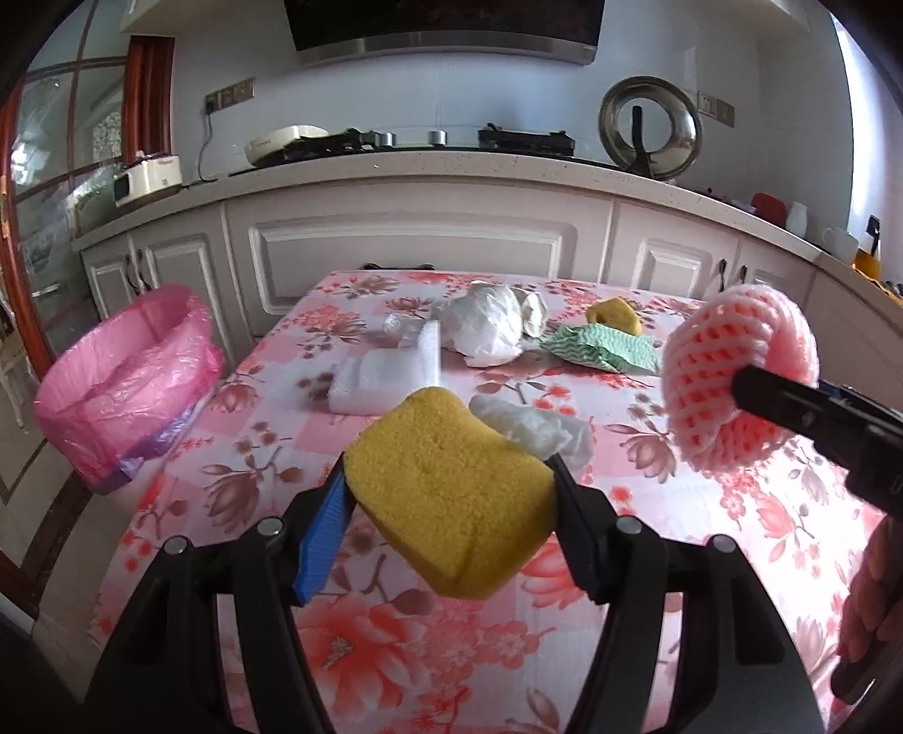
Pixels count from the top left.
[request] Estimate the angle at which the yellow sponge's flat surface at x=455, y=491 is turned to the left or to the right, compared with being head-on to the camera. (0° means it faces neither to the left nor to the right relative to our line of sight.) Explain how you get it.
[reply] Normal (right, down, forward): (0.02, -0.59, -0.81)
Result: 2° right
